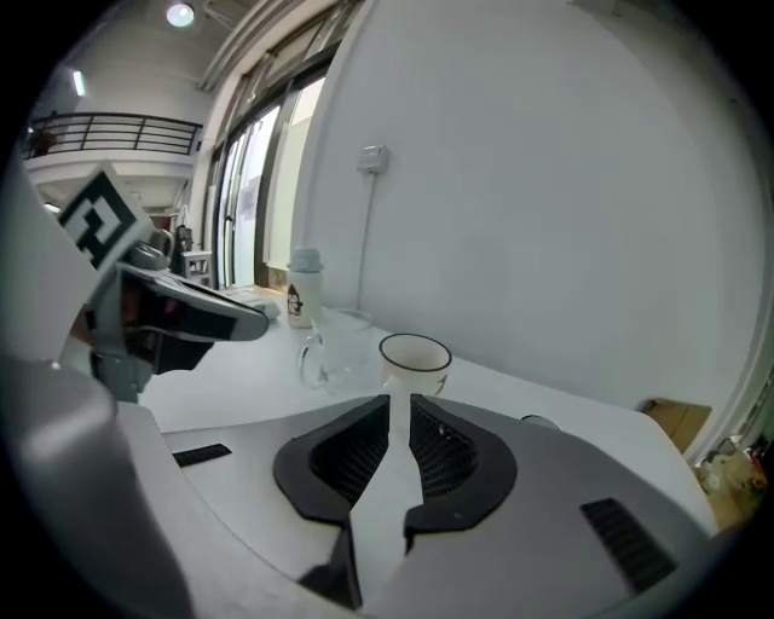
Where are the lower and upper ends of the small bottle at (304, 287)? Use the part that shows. (304, 327) and (306, 247)
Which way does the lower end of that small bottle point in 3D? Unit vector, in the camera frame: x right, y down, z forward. [-0.09, 0.98, 0.19]
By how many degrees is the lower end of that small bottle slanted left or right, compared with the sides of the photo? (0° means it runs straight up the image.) 2° left.
